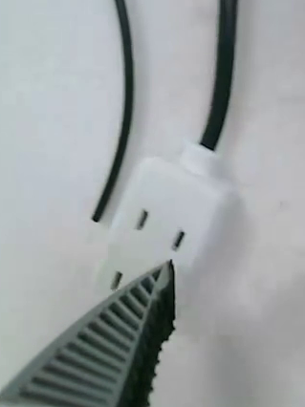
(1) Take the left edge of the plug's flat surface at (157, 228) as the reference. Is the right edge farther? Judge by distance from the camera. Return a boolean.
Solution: false
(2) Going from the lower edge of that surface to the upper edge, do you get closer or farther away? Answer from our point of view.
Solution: closer
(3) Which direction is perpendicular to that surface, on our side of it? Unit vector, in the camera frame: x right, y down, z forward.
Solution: [-0.39, 0.20, -0.90]
